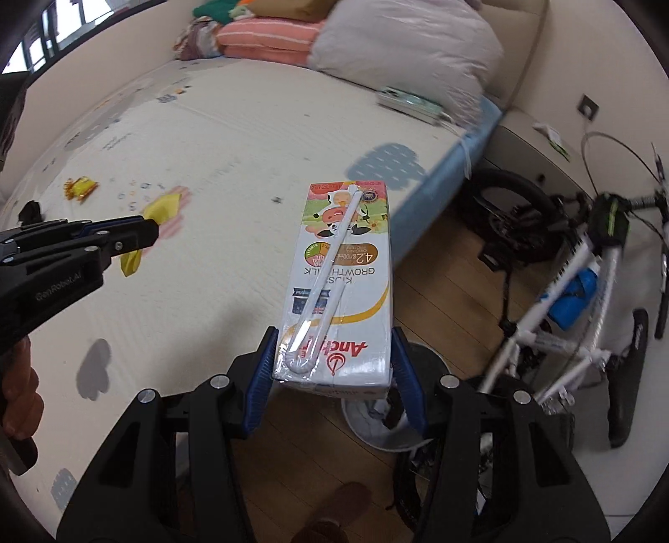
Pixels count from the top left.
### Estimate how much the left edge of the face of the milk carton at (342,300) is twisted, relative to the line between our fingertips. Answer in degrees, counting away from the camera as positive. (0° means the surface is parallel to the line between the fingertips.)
8

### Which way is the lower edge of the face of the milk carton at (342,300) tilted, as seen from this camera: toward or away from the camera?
Toward the camera

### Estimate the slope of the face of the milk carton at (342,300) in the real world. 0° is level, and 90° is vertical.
11 degrees

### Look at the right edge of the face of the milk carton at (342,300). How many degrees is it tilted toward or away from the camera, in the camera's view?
Toward the camera by 7 degrees

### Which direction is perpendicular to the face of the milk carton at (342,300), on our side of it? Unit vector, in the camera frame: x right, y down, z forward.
[-0.13, -0.52, -0.84]

